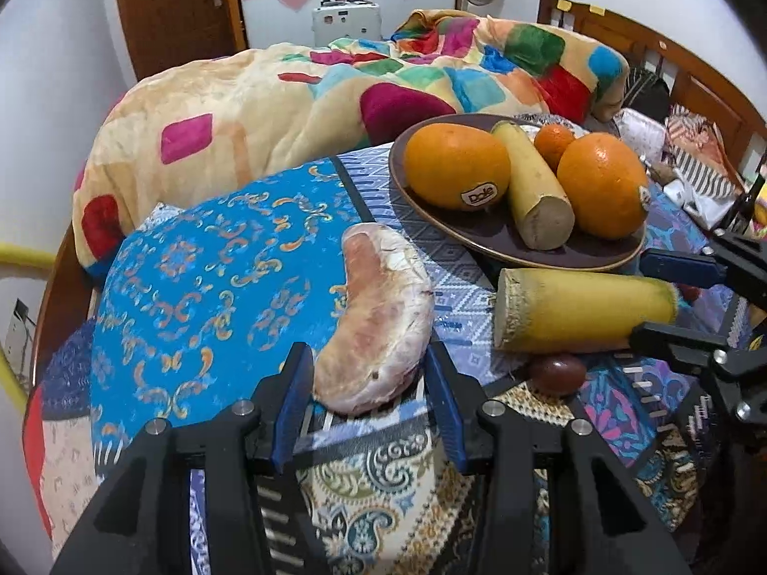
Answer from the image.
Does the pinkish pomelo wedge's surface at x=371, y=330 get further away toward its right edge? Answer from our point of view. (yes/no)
no

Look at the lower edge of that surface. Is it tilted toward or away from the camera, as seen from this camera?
toward

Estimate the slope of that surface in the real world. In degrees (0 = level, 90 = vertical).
25 deg

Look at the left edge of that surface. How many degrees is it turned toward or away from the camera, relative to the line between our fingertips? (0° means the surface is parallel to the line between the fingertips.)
28 deg away

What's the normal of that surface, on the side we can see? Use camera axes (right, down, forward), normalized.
x=-0.44, y=-0.51, z=-0.74

